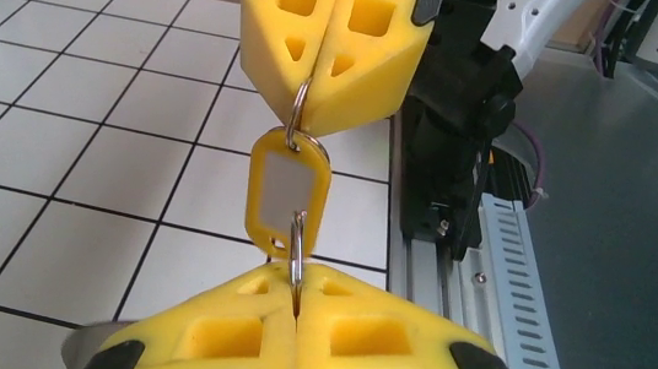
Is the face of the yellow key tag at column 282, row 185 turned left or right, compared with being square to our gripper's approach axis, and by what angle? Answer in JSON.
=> {"direction": "left", "degrees": 24}
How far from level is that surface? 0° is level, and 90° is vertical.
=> 72°
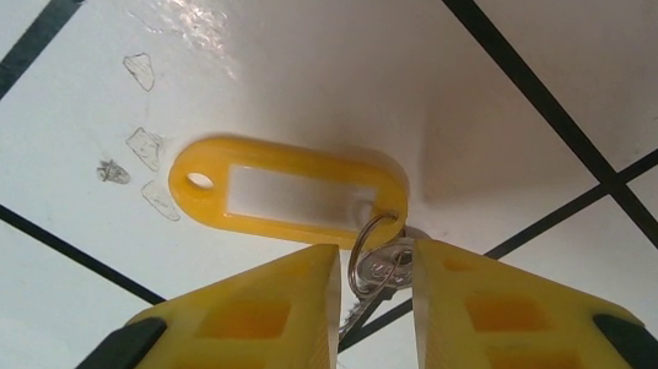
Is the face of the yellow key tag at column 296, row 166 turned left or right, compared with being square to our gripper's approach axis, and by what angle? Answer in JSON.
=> {"direction": "right", "degrees": 1}
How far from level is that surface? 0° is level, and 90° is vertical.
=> 2°
